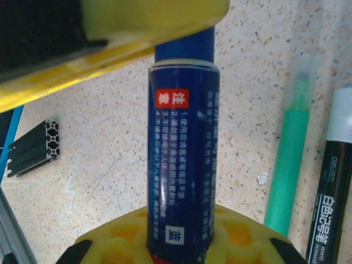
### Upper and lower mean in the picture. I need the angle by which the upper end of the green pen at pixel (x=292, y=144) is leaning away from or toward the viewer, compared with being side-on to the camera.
4 degrees away

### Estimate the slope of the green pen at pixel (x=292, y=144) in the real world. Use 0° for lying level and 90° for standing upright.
1 degree

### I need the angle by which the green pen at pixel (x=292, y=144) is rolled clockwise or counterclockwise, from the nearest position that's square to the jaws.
13 degrees CW

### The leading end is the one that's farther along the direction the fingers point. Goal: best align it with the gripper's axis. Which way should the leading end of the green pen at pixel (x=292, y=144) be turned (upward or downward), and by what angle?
turn it 63 degrees down

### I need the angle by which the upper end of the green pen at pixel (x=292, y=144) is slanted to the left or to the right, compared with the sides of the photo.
11 degrees right

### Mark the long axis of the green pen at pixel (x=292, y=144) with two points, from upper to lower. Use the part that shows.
(x=309, y=54) and (x=274, y=231)

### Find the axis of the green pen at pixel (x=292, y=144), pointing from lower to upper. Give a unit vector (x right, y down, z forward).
[0.19, -0.98, 0.01]

